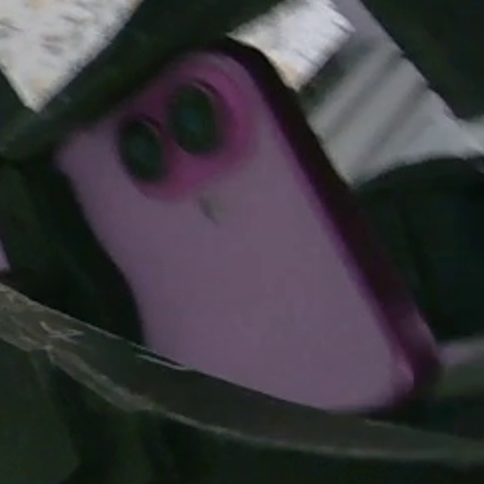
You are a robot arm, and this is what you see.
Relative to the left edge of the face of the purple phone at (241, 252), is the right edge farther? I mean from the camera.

no

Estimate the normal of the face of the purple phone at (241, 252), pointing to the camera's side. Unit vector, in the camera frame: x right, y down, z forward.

(-0.67, 0.26, -0.69)

